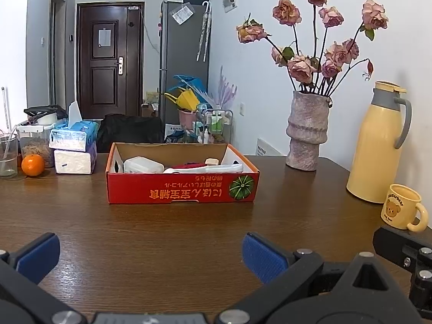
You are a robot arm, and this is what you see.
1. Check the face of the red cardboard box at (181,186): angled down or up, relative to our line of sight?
Down
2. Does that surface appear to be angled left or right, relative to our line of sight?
Right
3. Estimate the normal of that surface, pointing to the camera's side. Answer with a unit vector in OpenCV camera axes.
x=0.26, y=0.39, z=-0.88
